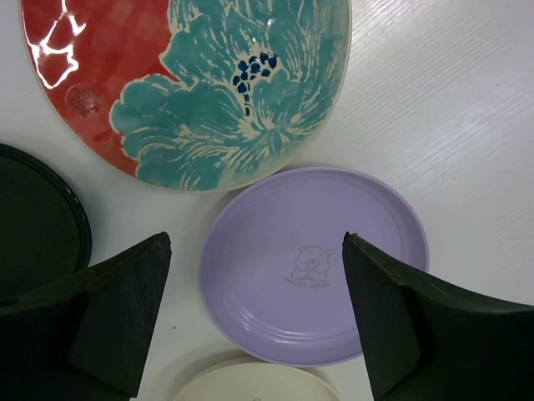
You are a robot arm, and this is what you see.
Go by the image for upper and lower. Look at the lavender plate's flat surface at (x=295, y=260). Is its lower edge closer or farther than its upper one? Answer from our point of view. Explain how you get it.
Normal (right, down, forward): [0.02, 0.34, -0.94]
Result: Farther

